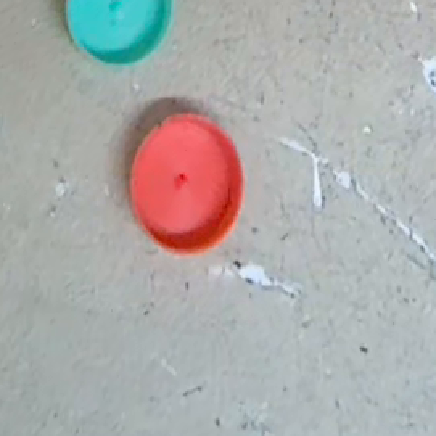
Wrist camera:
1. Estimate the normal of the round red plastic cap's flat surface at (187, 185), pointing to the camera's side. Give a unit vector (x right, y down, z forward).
[0.20, 0.06, -0.98]
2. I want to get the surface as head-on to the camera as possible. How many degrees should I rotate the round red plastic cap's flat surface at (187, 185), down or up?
Turn it up by 2 deg.
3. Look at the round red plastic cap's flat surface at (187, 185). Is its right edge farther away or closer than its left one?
Farther away.
